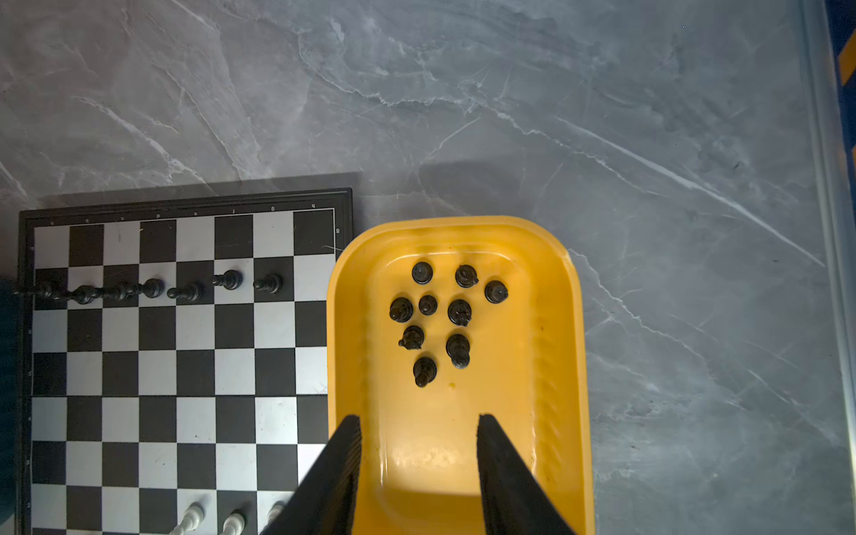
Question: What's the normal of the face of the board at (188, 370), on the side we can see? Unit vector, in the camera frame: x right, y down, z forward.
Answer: x=-0.06, y=-0.02, z=-1.00

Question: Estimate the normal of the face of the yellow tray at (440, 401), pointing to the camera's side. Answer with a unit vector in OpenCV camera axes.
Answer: x=-0.05, y=-0.02, z=-1.00

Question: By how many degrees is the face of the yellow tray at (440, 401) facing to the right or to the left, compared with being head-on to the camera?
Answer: 1° to the left

